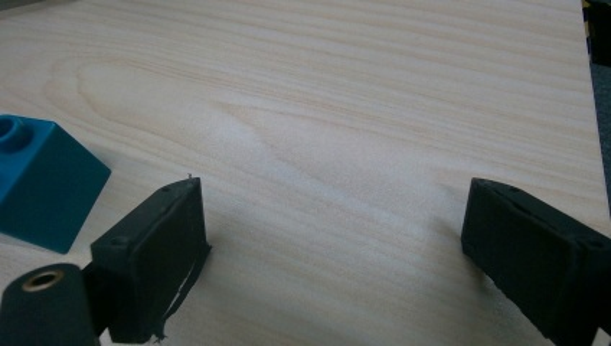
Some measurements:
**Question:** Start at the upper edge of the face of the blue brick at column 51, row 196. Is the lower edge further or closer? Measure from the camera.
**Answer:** further

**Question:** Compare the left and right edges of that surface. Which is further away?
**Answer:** right

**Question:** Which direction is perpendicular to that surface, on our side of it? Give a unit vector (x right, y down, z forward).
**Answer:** x=0.98, y=0.17, z=-0.07

